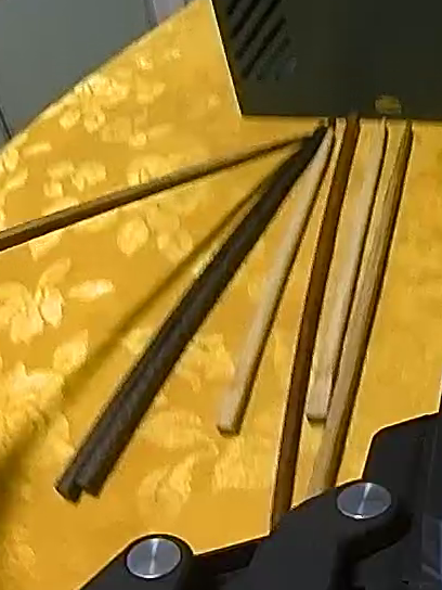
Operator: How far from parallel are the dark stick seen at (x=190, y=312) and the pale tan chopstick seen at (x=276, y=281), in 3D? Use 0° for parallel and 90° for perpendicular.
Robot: 10°.
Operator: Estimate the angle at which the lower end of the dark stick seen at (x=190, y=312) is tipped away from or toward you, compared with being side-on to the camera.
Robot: 37° toward.
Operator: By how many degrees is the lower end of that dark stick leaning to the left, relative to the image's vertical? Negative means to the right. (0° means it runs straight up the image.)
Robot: 34
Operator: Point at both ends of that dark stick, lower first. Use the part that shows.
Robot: (x=72, y=501) and (x=323, y=129)
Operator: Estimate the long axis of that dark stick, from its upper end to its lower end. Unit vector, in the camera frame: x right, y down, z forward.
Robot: [-0.46, 0.67, -0.58]
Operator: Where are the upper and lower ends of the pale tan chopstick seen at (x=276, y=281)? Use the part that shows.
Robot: (x=333, y=129) and (x=226, y=434)
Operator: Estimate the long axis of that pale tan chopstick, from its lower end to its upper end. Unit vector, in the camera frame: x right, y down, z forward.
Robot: [0.30, -0.68, 0.66]
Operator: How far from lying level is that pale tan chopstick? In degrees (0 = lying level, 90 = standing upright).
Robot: 1°.
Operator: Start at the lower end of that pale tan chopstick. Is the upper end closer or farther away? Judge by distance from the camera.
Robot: Farther away.
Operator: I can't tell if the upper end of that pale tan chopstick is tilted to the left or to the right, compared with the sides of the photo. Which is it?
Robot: Right.
